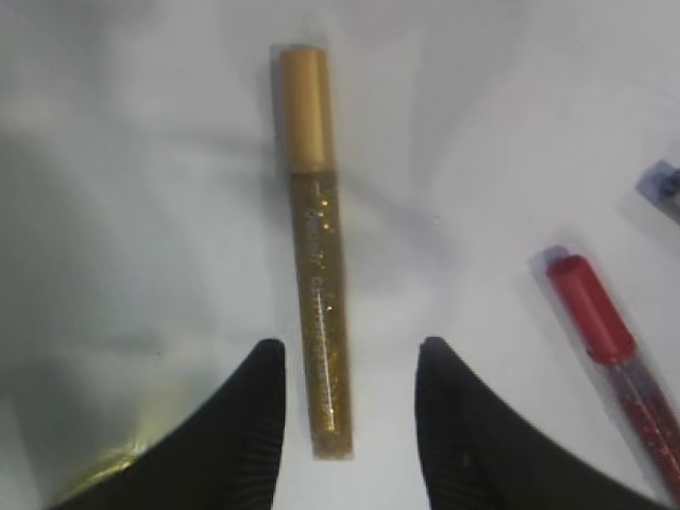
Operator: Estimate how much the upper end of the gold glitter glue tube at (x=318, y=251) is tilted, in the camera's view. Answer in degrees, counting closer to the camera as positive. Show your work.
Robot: Ends: upper (x=303, y=47); lower (x=332, y=459)
Axis, lower to upper (right, down, forward): [-0.05, -0.94, -0.32]
Result: 21
